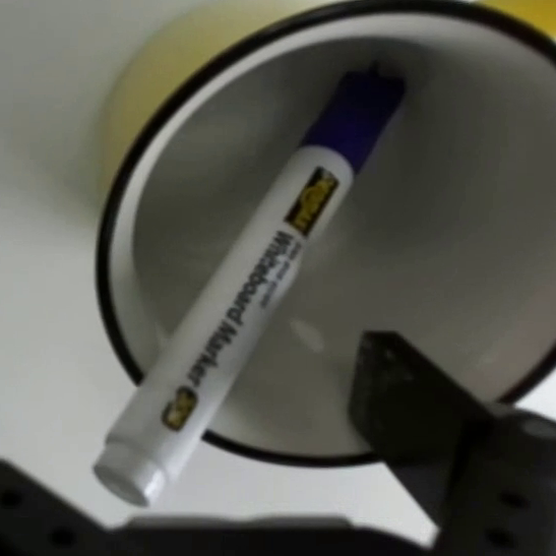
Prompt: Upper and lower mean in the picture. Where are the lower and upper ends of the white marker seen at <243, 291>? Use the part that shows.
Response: <120, 497> and <376, 69>

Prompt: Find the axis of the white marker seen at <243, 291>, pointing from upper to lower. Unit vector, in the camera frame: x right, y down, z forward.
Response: [-0.39, 0.72, -0.57]

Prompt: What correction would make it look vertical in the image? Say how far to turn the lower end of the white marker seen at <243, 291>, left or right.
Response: Turn it right by 31 degrees.

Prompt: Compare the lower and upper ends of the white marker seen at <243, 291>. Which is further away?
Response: Upper.

